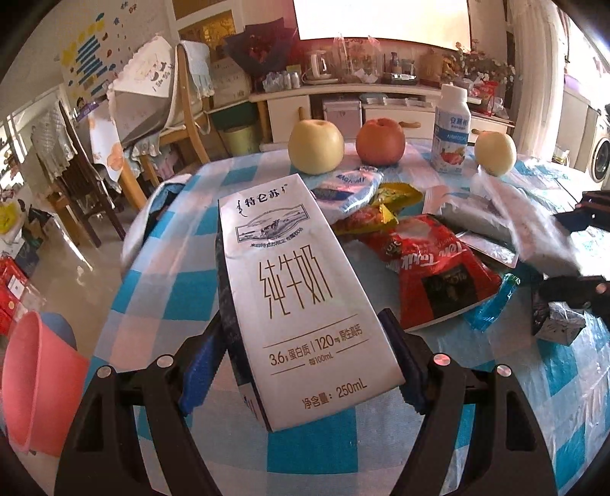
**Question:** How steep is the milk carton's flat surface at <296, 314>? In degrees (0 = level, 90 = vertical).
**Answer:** 10 degrees

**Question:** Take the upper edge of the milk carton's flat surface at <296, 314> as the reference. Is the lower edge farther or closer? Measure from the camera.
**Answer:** Closer

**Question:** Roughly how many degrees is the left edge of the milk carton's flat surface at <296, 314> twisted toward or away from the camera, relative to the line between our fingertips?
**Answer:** Away from the camera by 5 degrees

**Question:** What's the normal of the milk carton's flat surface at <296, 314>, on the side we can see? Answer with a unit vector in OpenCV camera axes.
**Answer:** (-0.08, -0.56, -0.83)

